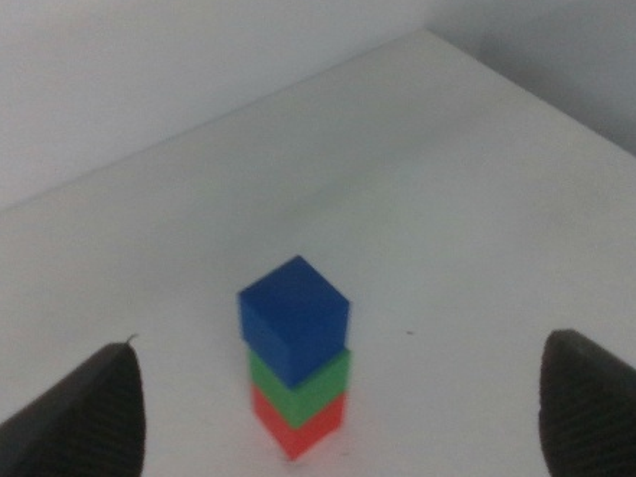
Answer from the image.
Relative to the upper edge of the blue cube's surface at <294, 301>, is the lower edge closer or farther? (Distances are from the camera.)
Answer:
Closer
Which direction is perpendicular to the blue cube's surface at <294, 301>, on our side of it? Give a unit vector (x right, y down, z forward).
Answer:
[-0.01, -0.63, -0.78]
